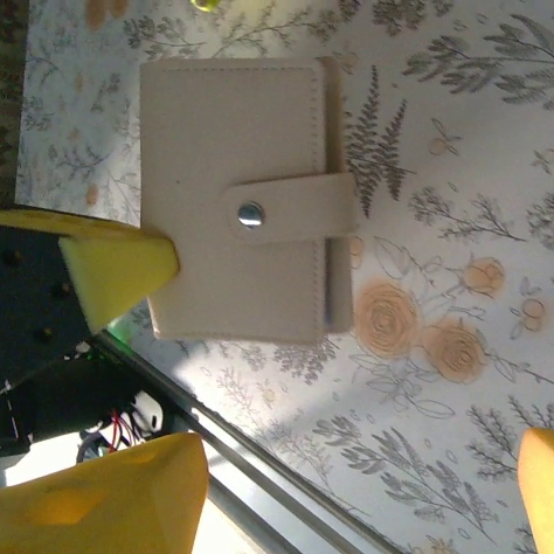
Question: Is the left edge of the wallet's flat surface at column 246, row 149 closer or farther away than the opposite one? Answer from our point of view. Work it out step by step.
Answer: Normal (right, down, forward): [-0.33, 0.24, -0.91]
Result: Farther away

